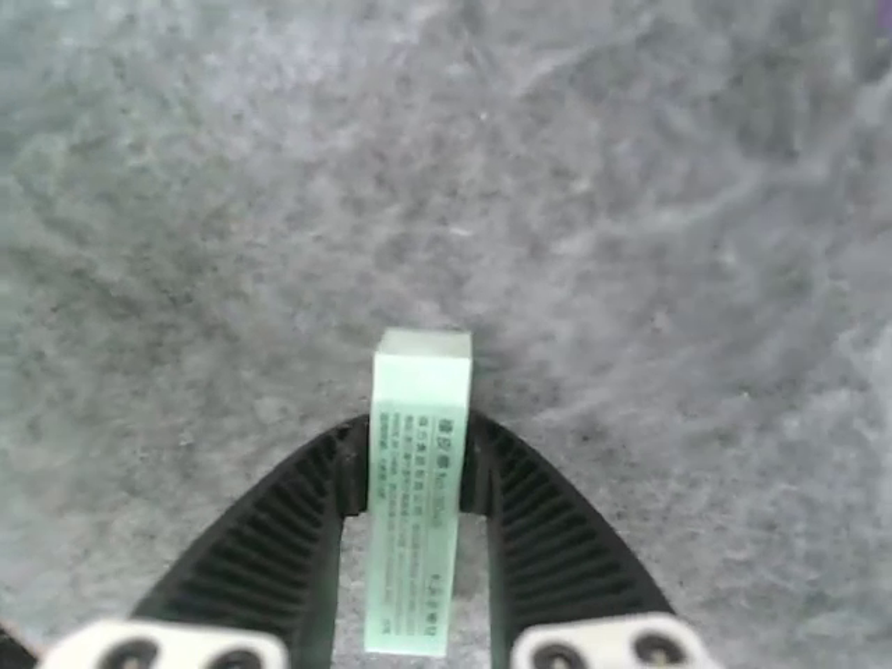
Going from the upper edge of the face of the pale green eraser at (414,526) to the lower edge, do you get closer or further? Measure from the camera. Further
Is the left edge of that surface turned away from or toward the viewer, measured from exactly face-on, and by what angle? 7° away from the viewer
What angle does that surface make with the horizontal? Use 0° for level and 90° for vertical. 4°
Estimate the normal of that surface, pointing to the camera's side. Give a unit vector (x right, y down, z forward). x=-0.07, y=0.27, z=-0.96
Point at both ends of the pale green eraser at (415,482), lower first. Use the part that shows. (404,656) and (425,330)
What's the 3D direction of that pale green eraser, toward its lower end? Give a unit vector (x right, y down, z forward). x=-0.07, y=0.95, z=0.29
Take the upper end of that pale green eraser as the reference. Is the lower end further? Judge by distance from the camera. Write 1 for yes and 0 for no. 1
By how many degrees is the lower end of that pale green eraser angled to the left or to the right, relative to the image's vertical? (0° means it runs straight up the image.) 4° to the left
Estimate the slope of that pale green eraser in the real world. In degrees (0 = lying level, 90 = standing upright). 2°
